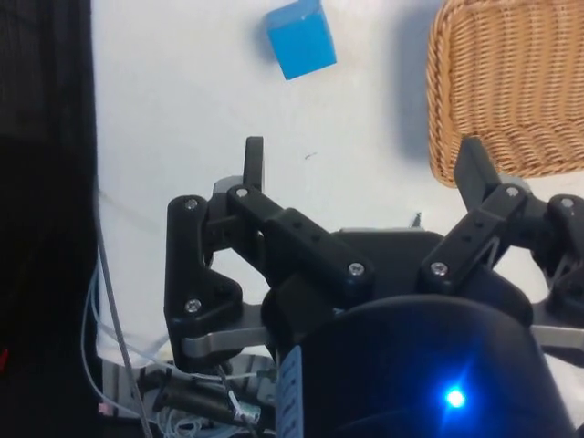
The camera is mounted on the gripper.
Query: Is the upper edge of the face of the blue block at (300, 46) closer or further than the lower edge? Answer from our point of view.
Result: closer
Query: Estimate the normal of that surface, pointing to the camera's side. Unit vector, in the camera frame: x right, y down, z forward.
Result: x=-0.01, y=0.61, z=-0.79
